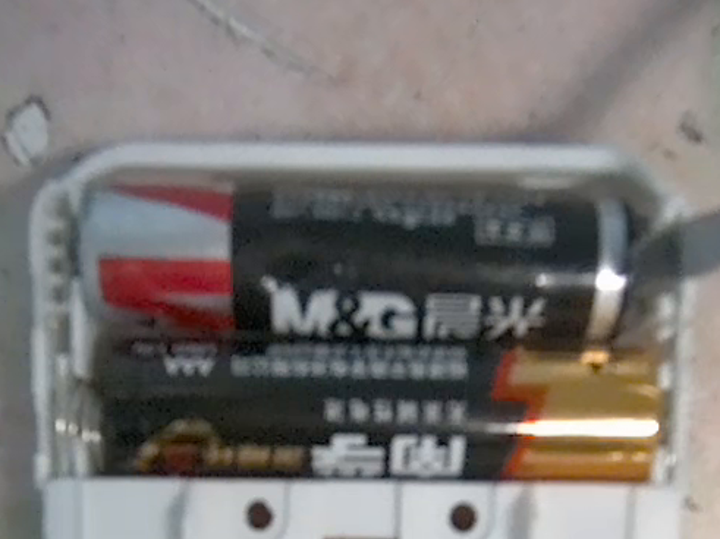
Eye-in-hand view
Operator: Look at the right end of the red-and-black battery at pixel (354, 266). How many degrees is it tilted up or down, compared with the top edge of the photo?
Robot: Down by 4 degrees
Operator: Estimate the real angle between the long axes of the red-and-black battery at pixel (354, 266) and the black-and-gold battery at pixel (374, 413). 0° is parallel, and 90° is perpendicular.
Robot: 2 degrees
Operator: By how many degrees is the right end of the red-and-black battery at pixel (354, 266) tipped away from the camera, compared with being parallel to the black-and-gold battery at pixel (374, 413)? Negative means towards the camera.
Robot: -1
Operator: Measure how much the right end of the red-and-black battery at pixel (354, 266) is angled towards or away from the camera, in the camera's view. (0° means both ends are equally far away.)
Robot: 0 degrees
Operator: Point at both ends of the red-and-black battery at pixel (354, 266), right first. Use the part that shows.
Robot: (626, 284) and (78, 248)
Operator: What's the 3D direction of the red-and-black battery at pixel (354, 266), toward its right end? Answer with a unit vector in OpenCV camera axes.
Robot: x=1.00, y=0.06, z=0.01
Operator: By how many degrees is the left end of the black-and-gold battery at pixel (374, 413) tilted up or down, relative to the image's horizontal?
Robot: Up by 2 degrees
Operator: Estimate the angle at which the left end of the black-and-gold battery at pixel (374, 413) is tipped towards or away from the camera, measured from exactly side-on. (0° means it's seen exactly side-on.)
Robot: Towards the camera by 3 degrees
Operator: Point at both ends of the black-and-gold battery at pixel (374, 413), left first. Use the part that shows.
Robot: (85, 404) and (665, 422)
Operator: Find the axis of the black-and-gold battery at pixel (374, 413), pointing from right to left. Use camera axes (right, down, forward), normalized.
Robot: x=-1.00, y=-0.03, z=-0.03
